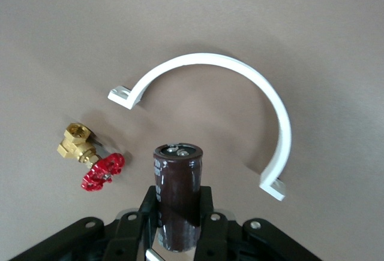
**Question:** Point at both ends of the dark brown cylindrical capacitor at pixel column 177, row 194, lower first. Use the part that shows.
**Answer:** column 179, row 251 and column 174, row 143

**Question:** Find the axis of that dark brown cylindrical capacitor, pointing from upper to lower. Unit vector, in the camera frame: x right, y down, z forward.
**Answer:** (0.03, 0.96, 0.26)

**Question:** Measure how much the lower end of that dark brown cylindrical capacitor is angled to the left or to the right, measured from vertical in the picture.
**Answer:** Right by 3 degrees.

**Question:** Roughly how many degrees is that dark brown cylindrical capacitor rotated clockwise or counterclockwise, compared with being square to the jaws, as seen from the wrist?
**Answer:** 0 degrees.

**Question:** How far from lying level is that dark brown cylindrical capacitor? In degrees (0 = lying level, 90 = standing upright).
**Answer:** 8 degrees.

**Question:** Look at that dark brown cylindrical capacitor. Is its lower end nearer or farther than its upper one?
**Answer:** Farther.

